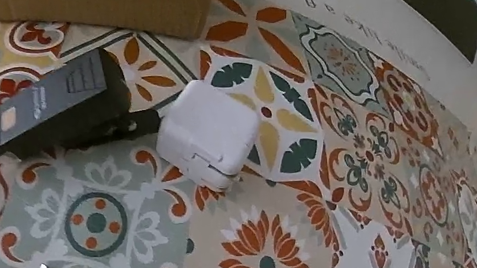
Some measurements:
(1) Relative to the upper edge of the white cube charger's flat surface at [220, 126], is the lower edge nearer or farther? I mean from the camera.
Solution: Nearer
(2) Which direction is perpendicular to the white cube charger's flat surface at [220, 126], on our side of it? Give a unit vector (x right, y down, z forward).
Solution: [0.32, -0.56, -0.77]
